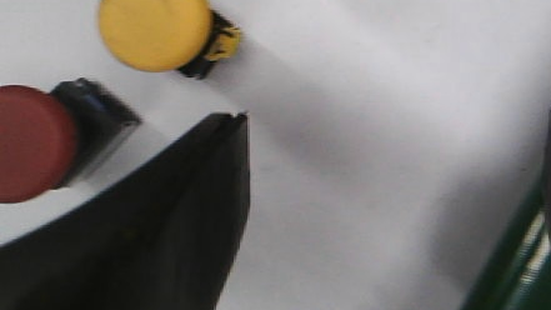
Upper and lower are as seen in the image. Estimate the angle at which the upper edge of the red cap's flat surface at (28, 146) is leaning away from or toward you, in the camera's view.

2 degrees toward

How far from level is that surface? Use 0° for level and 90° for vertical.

1 degree

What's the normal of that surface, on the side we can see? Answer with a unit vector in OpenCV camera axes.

(-0.06, 0.07, -1.00)

